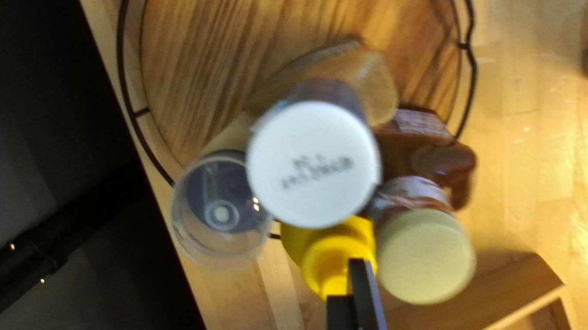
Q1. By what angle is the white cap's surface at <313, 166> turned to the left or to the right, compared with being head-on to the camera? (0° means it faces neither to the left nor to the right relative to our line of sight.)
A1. 2 degrees to the left.

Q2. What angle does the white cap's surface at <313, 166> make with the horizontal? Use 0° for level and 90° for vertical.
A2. 1 degree.

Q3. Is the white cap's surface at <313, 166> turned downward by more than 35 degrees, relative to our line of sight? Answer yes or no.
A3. No.

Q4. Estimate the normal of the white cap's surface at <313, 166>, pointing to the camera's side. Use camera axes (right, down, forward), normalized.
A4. [-0.07, 0.30, -0.95]

